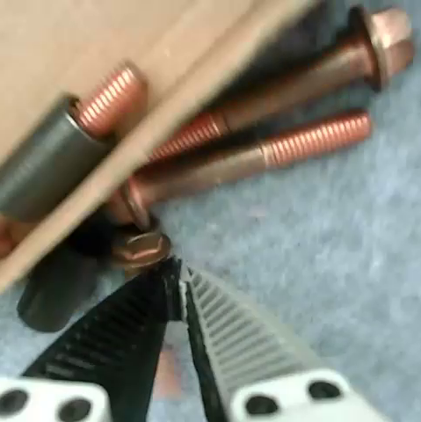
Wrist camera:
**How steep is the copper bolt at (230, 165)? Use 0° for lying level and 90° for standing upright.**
0°.

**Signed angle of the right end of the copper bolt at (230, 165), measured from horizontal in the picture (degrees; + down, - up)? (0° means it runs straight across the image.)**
-16

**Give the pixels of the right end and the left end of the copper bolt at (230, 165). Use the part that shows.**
(371, 124) and (101, 202)

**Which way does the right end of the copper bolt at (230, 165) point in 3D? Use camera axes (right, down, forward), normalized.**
x=0.96, y=-0.26, z=-0.13

